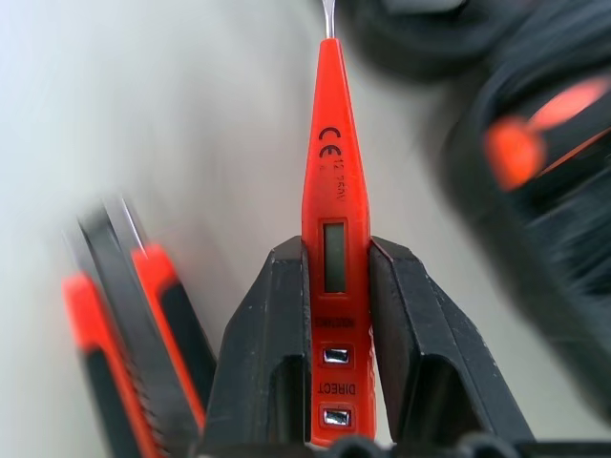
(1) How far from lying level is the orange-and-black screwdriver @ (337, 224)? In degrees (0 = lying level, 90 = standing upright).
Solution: 13°
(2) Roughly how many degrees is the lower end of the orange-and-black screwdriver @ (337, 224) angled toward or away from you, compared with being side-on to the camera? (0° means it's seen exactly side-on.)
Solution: 7° toward me
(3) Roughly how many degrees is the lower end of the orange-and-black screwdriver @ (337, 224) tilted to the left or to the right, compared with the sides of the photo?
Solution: 2° to the right
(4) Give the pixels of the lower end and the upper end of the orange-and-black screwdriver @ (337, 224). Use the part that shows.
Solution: (345, 445) and (328, 0)
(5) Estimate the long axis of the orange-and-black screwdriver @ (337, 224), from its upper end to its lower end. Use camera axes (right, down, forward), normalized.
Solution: (0.03, 1.00, -0.08)
